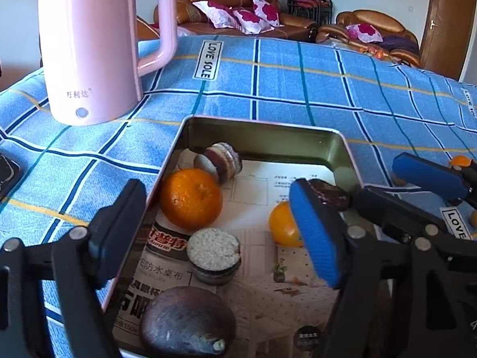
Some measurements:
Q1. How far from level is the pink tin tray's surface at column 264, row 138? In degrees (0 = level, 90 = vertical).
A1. 86 degrees

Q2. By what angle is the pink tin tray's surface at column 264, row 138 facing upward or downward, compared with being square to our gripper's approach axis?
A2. downward by 21 degrees

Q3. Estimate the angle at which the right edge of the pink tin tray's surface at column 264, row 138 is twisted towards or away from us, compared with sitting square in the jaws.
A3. towards us by 9 degrees

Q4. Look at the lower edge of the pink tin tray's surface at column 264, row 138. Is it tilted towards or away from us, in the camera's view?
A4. away from us

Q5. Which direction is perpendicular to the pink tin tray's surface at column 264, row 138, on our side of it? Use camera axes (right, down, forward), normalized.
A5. (-0.08, 0.76, -0.64)

